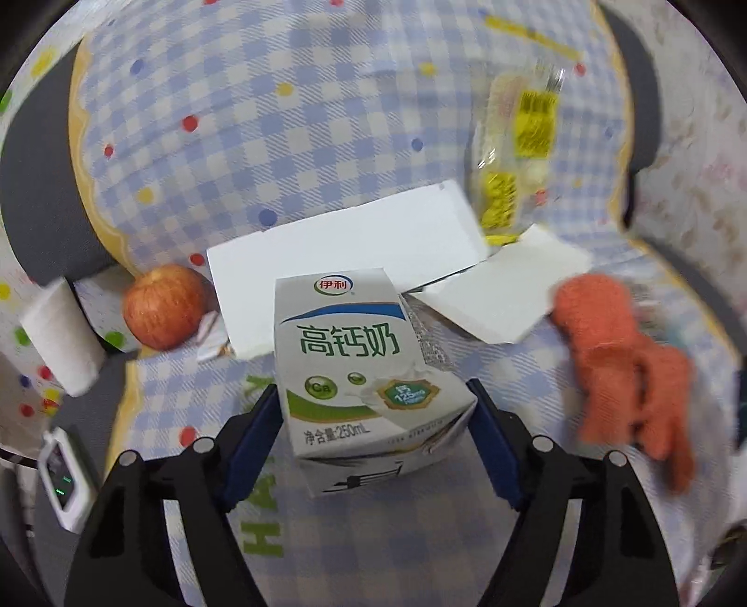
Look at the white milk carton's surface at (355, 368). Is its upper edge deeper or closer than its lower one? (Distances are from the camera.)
Deeper.
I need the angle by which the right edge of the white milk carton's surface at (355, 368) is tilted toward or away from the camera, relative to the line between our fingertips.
4 deg away.
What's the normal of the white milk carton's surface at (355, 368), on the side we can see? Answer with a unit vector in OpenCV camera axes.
x=0.09, y=-0.82, z=-0.57
